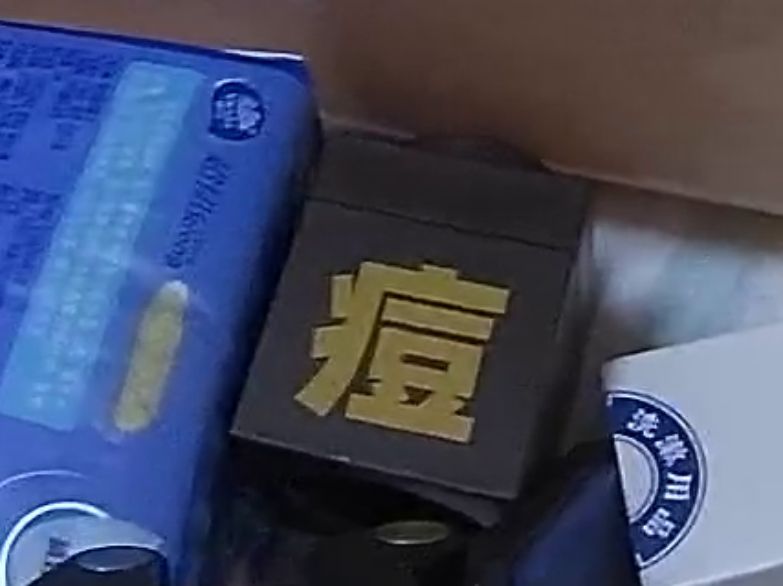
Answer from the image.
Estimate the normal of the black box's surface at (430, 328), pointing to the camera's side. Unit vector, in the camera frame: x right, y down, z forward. (-0.18, -0.47, -0.86)
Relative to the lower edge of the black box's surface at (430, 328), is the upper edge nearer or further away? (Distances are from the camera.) further away
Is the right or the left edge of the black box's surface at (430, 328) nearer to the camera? right
